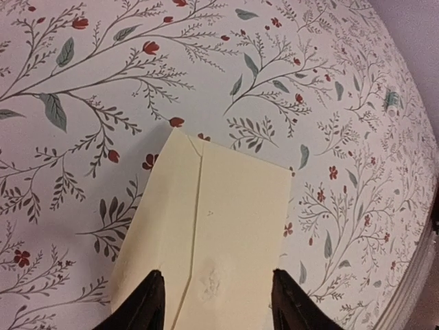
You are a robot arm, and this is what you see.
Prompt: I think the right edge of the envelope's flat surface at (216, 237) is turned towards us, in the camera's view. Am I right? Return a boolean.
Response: false

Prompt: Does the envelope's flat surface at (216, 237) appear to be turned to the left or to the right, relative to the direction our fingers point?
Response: right

